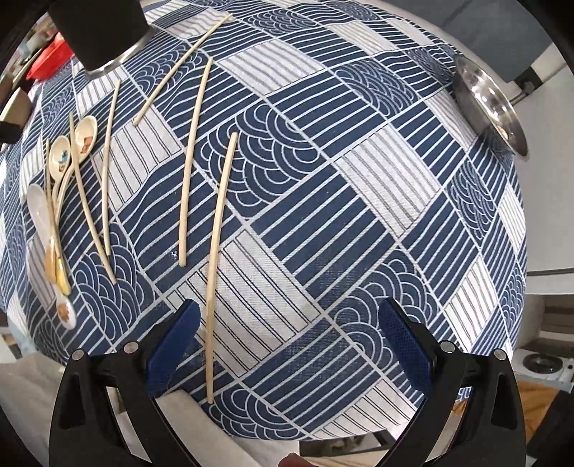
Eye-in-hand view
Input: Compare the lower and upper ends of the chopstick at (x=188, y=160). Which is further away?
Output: Upper
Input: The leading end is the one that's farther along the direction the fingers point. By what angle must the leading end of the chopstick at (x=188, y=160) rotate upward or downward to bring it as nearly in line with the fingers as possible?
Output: Turn it down by 69 degrees
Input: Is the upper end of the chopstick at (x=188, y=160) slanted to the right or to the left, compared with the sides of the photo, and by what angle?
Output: Right by 8 degrees
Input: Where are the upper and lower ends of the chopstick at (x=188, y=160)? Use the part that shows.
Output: (x=211, y=57) and (x=183, y=266)
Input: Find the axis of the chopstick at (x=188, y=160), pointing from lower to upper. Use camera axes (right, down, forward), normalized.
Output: (-0.04, -0.99, 0.14)
